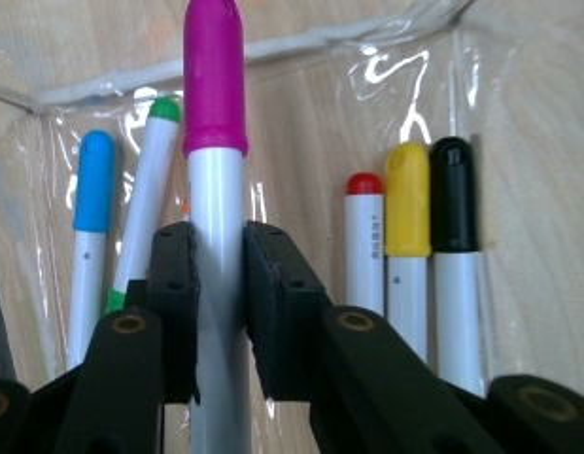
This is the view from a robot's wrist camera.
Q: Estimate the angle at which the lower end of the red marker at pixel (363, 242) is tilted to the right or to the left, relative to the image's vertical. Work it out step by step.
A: Ends: lower (364, 312); upper (363, 172)
Result: 0°
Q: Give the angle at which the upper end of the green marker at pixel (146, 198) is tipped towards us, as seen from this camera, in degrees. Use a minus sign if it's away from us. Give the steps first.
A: Ends: upper (167, 98); lower (126, 295)
Axis, lower to upper (right, down, forward): [0.21, -0.98, 0.00]
Result: 0
